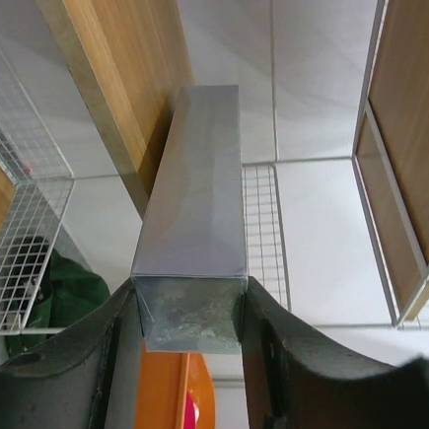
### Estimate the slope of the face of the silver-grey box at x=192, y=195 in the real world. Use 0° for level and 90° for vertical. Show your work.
Normal (right, down, forward): (0.00, -0.79, -0.61)
Up: (0.99, -0.08, -0.08)
Result: 84 deg

